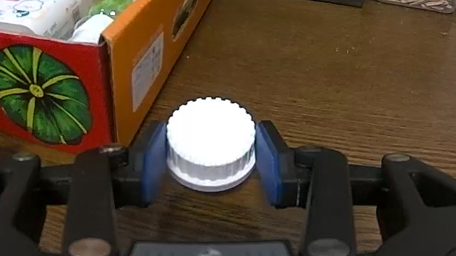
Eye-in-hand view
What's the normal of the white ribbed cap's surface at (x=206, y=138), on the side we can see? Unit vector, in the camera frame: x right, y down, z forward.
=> (0.05, -0.67, -0.74)
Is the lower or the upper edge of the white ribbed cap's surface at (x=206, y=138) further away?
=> upper
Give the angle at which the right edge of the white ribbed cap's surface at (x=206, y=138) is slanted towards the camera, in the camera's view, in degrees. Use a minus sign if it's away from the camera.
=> -1
